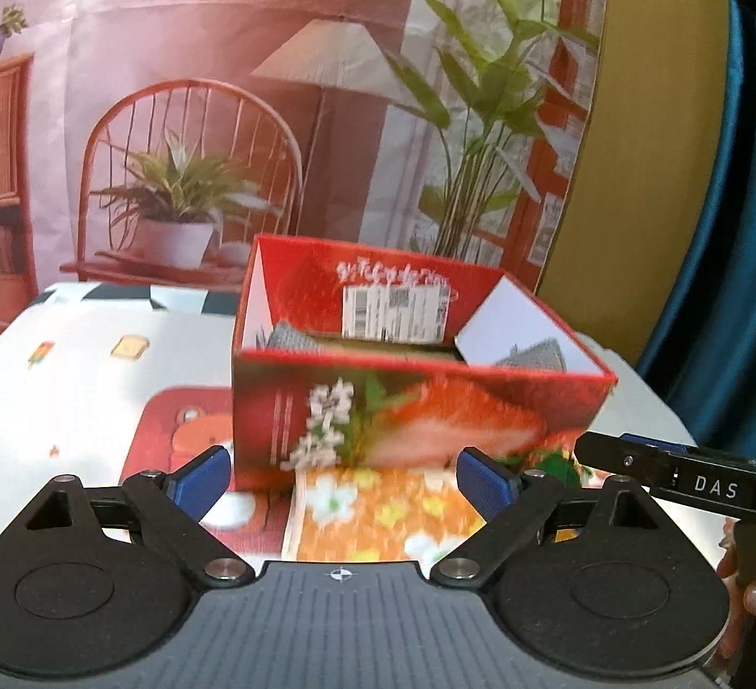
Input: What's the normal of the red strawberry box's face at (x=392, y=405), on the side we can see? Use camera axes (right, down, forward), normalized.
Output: (0.20, 0.52, -0.83)
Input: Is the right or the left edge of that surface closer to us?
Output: The left edge
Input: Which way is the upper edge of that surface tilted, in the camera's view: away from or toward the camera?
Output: Toward the camera
